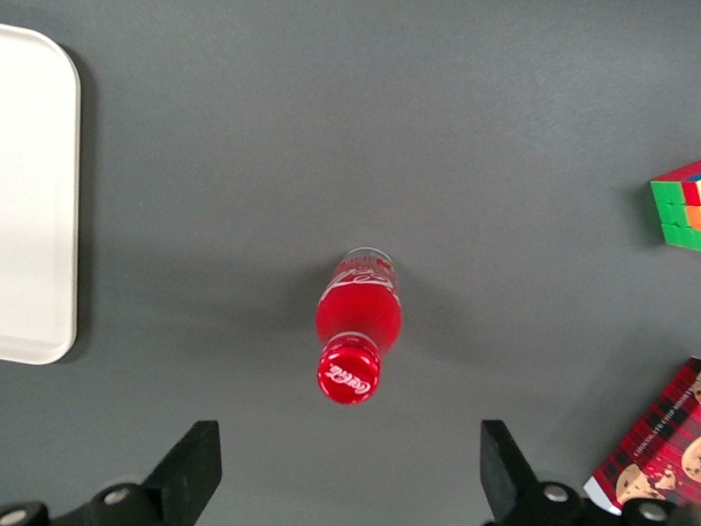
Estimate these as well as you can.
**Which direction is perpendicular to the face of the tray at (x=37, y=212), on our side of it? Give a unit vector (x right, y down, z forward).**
[-0.05, 0.20, -0.98]

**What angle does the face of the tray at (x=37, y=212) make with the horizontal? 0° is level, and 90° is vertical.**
0 degrees.

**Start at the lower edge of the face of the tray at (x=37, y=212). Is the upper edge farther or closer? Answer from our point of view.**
Closer.

